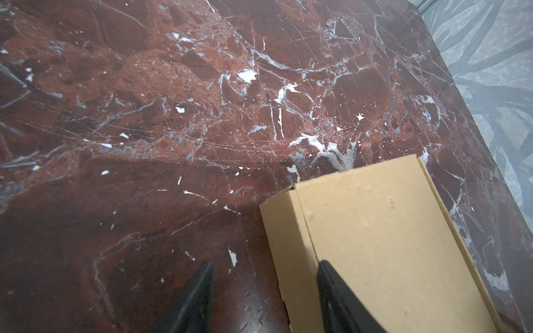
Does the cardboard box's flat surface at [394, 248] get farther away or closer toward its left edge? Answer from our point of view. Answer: Closer
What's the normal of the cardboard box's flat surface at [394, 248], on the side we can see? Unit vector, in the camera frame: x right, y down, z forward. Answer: (0.41, -0.29, -0.86)
